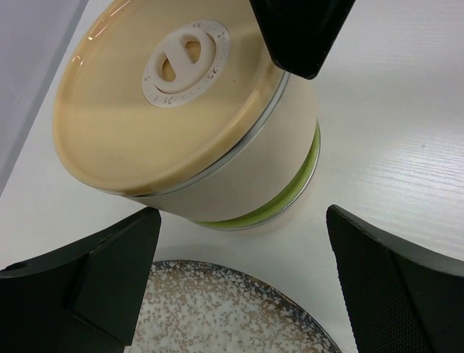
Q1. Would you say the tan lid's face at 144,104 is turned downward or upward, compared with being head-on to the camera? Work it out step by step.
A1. Normal (right, down, forward): x=-0.35, y=-0.33, z=-0.88
Result: up

